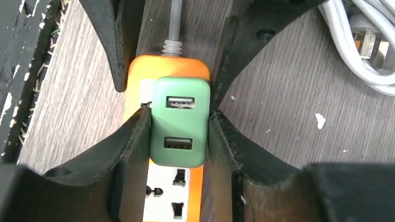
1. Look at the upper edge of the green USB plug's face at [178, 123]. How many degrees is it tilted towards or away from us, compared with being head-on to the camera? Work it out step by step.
Normal (right, down, forward): (0.02, 0.12, -0.99)
Result: Towards by 9 deg.
